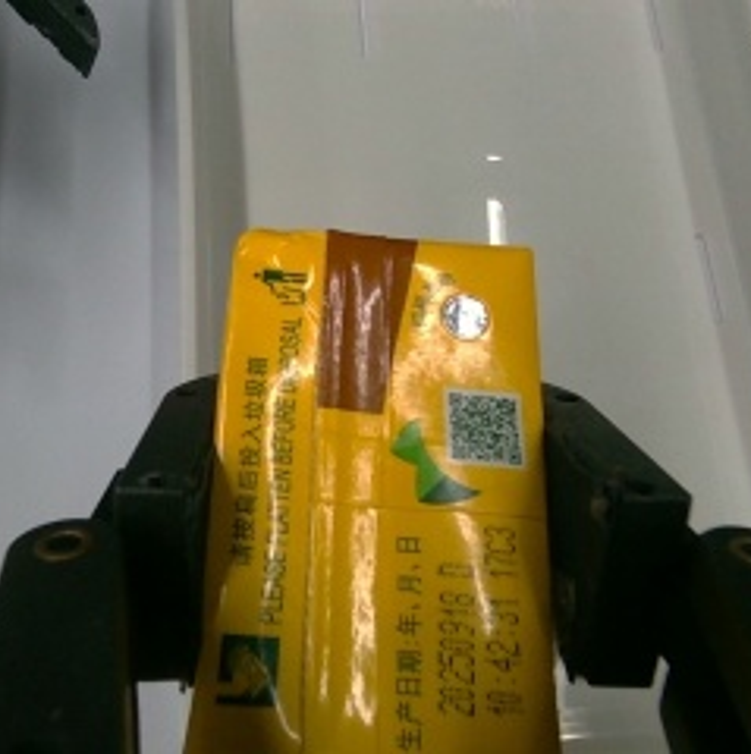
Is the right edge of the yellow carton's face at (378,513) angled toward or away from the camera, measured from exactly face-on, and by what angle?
away from the camera by 7°

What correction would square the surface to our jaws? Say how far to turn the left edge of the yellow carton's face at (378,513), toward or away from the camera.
0°

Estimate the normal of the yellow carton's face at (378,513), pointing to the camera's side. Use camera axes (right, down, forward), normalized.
x=0.11, y=-0.32, z=-0.94

